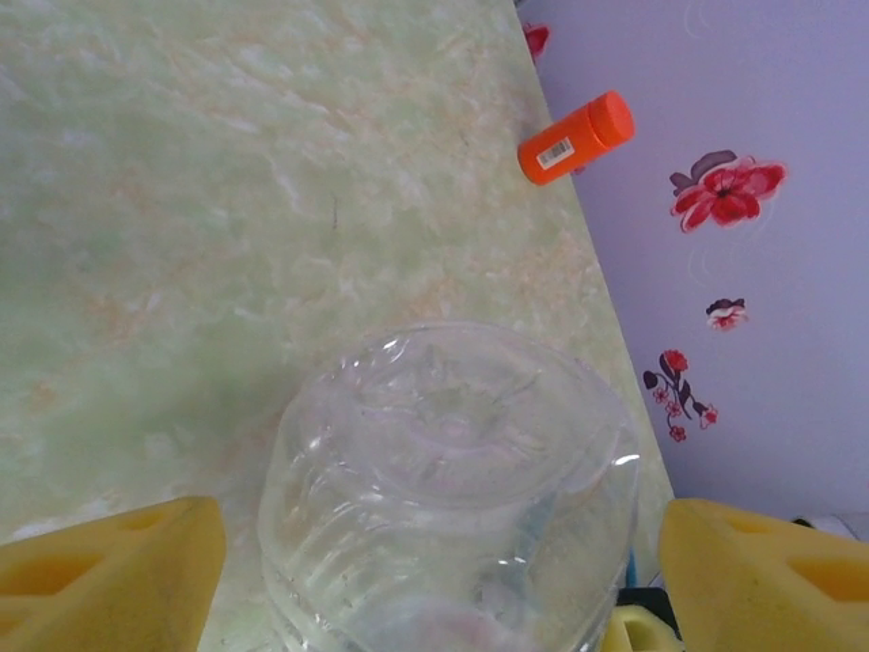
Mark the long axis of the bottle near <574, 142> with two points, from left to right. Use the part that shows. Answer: <523, 170> and <629, 111>
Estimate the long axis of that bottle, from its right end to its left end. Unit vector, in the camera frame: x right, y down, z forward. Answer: x=-0.66, y=0.24, z=0.71
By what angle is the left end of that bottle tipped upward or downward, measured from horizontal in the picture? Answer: down by 29 degrees
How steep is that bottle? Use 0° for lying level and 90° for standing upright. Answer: 89 degrees
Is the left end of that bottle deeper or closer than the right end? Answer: deeper
